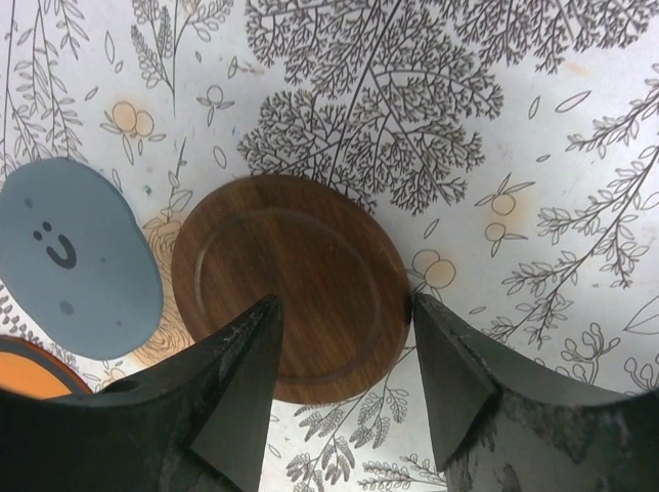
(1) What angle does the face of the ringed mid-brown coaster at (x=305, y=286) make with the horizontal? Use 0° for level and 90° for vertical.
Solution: 1 degree
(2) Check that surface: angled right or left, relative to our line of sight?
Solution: left
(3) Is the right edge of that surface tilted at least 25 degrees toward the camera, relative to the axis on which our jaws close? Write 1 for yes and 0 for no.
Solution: 0
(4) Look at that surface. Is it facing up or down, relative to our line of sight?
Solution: down
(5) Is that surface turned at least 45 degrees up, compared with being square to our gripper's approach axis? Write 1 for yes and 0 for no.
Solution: 0
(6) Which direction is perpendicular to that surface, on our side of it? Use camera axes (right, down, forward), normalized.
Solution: (-0.28, 0.34, -0.90)
